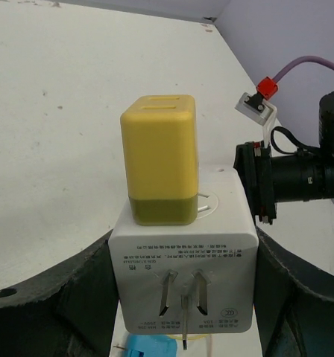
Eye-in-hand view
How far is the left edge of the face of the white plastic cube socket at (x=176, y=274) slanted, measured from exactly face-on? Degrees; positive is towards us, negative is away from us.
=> -6
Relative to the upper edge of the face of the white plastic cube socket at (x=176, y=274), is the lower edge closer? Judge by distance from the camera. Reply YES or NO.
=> NO
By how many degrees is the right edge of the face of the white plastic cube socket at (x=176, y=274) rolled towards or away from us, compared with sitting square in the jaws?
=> 0°.
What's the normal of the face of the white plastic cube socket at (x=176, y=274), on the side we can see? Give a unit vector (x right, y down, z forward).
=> [-0.11, 0.35, -0.93]
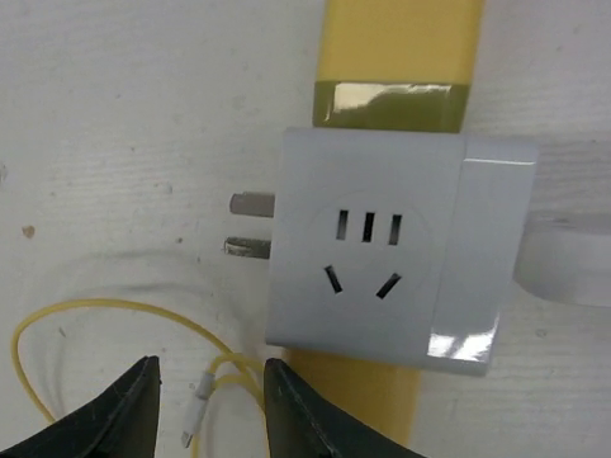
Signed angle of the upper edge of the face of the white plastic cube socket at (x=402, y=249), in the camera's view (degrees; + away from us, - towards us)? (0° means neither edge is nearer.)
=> -7
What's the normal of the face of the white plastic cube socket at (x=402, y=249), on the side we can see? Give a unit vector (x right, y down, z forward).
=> [-0.13, 0.08, -0.99]
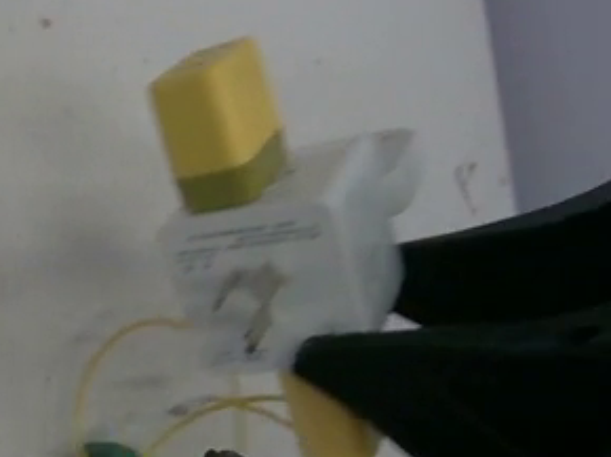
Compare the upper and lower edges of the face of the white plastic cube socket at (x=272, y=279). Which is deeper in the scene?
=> Lower.
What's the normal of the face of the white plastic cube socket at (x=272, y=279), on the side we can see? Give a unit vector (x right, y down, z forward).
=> [-0.20, 0.35, -0.91]
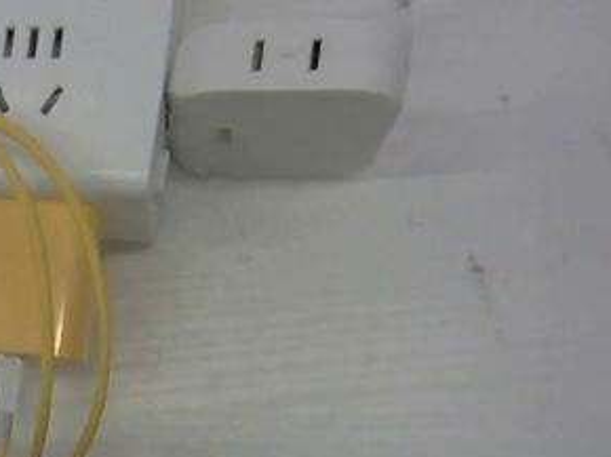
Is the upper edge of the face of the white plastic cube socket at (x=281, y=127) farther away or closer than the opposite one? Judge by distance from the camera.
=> Closer.
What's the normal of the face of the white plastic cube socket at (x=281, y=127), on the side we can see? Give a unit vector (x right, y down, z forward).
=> [-0.06, 0.96, -0.26]
